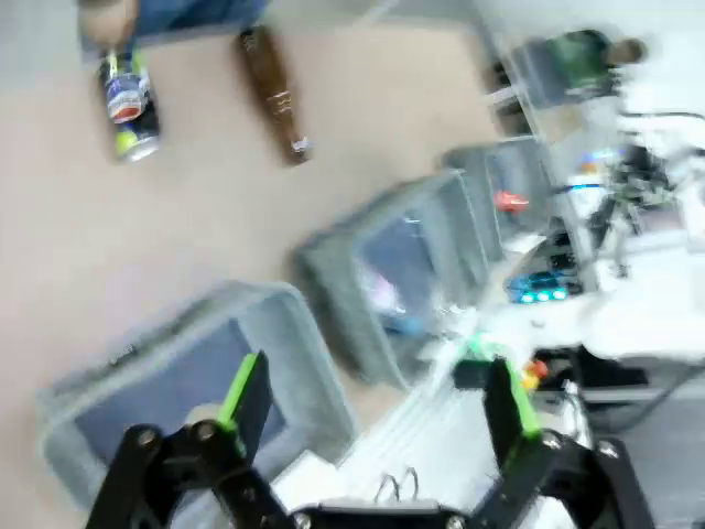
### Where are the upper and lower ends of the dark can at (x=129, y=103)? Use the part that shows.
(x=119, y=48) and (x=142, y=158)

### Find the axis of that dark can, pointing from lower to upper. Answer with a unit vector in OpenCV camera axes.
[-0.29, -0.94, -0.17]

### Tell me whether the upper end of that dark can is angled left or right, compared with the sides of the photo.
Left

